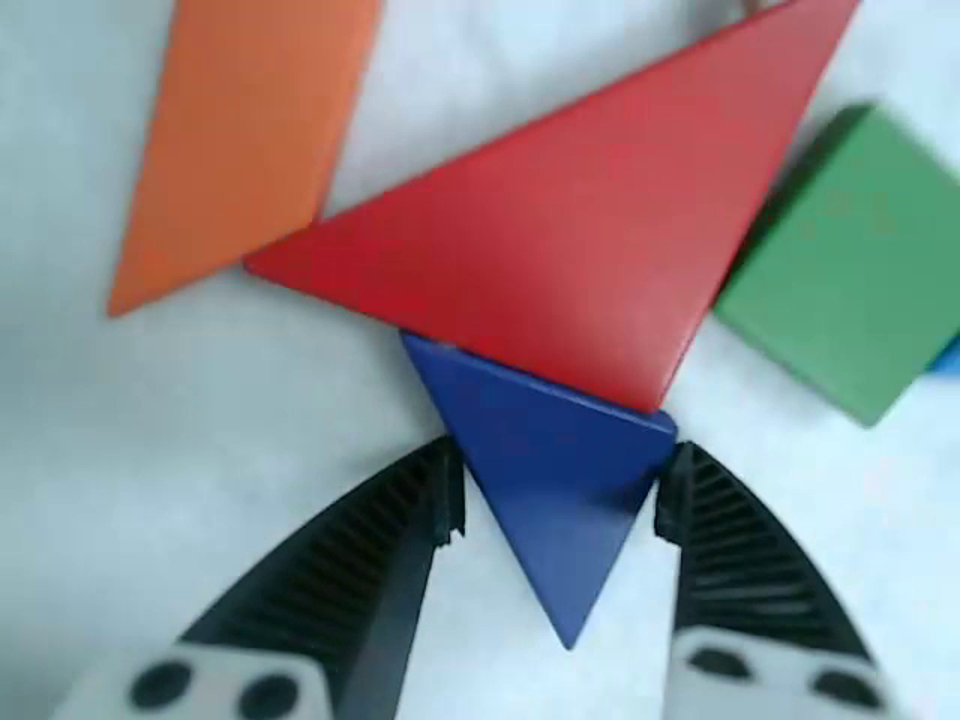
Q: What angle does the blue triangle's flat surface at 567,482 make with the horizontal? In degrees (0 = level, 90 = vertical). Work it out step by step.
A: Normal (right, down, forward): x=0.01, y=0.34, z=-0.94
Up: x=0.01, y=0.36, z=-0.93
Result: 1 degree.
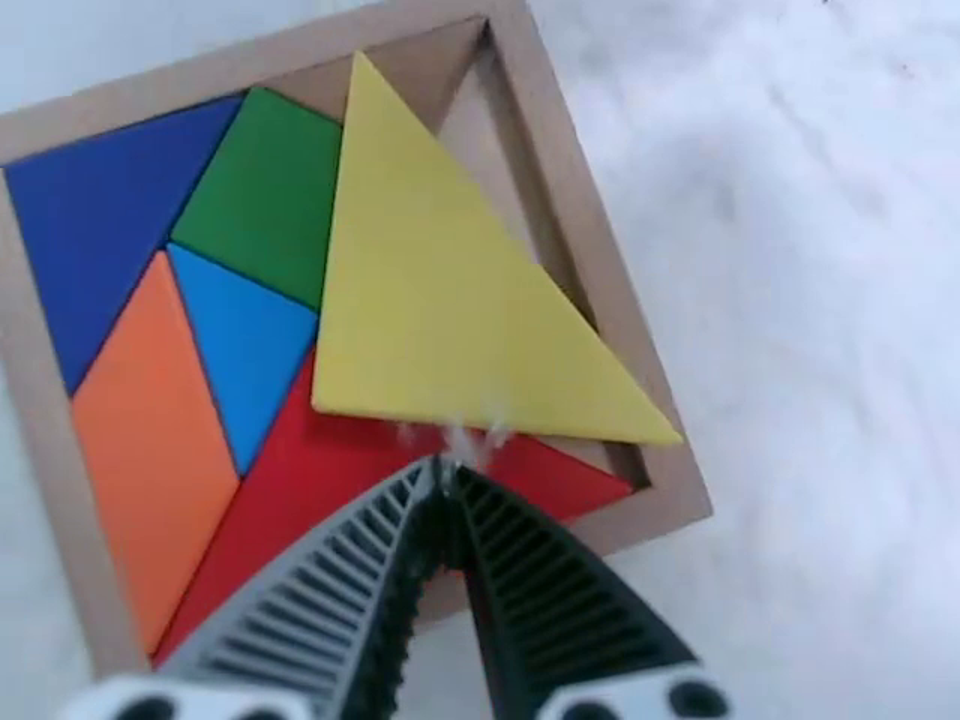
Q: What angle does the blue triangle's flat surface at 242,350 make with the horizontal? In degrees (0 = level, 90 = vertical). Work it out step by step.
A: Normal (right, down, forward): x=0.10, y=0.02, z=-1.00
Up: x=0.12, y=-0.02, z=-0.99
Result: 3 degrees.
